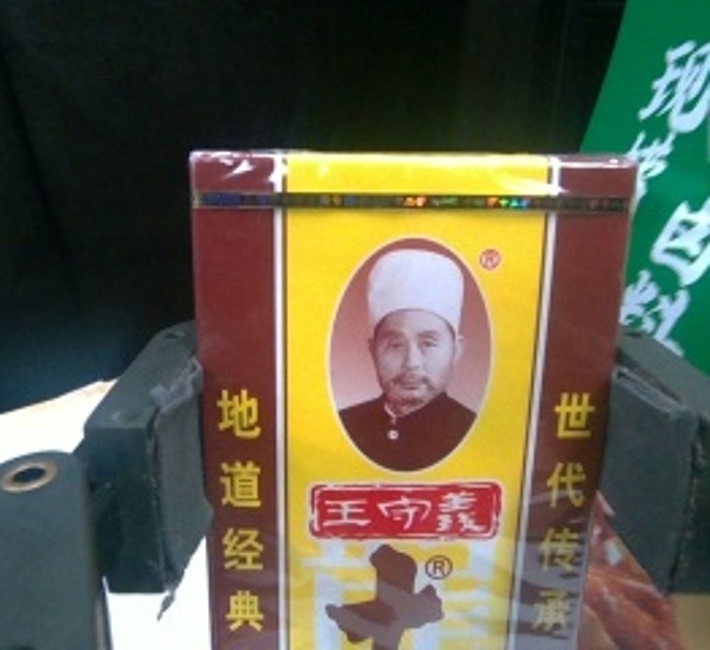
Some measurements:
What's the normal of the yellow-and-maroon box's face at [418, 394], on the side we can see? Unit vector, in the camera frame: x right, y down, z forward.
(0.02, 0.25, -0.97)
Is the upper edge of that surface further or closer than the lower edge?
Closer
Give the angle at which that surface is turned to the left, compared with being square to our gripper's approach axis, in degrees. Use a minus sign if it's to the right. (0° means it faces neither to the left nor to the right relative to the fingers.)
0
